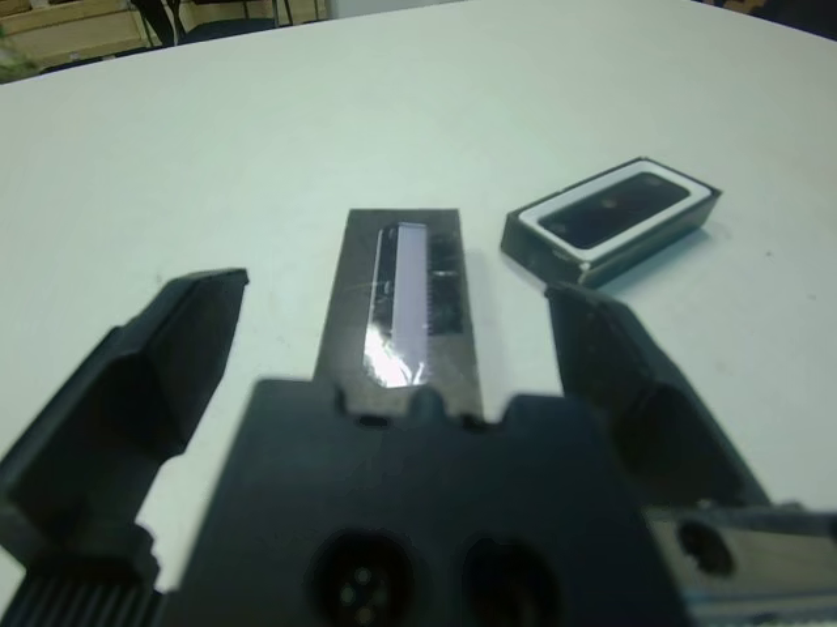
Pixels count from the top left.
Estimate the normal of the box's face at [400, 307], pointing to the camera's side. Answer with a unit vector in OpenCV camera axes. x=0.03, y=-0.68, z=-0.74
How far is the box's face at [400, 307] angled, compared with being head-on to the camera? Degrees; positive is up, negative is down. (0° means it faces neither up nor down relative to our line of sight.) 43
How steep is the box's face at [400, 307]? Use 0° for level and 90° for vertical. 1°
